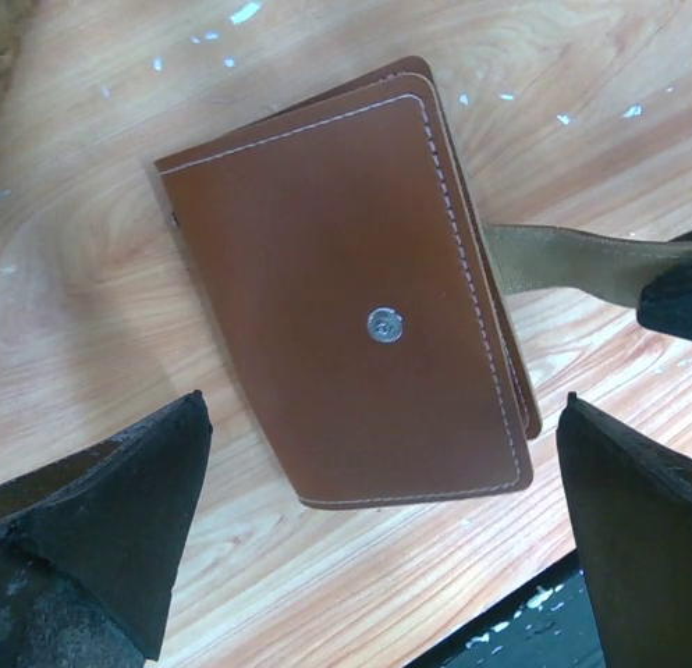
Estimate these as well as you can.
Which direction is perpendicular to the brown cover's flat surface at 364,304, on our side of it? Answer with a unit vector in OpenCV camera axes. x=-0.33, y=0.39, z=-0.86
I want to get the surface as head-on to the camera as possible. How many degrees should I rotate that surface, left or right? turn it right by 19°
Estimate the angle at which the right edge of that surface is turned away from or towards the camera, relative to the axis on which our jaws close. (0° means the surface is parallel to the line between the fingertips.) towards by 15°
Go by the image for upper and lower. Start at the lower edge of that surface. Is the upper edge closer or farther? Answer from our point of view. closer
